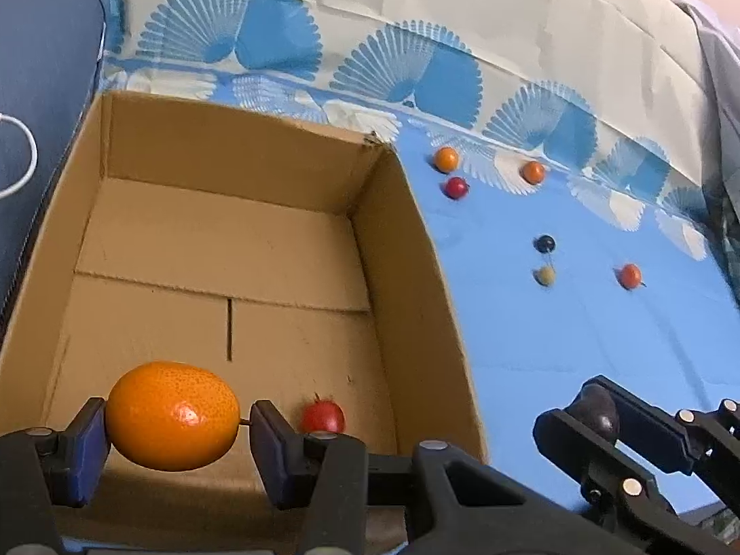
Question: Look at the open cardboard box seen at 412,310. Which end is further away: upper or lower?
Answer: Upper

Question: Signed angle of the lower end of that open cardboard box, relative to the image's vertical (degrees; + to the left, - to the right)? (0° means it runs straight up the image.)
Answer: -13

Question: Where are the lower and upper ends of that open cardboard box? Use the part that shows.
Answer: 441,473 and 366,151

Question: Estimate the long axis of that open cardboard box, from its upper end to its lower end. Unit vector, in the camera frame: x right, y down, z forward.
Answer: (0.16, 0.77, -0.62)

